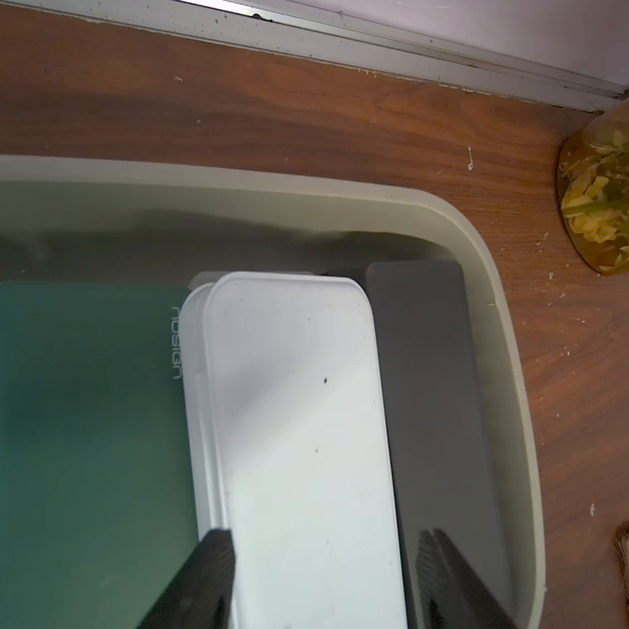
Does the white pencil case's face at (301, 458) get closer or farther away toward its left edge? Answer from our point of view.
Closer.
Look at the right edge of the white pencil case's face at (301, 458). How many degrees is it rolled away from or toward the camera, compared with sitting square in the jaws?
29° away.
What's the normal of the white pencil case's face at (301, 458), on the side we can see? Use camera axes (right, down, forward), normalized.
x=0.46, y=-0.13, z=-0.88
